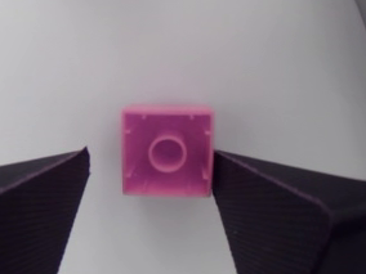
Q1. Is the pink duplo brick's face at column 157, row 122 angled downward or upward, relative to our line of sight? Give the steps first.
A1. Normal (right, down, forward): x=0.09, y=0.27, z=-0.96
Result: Downward

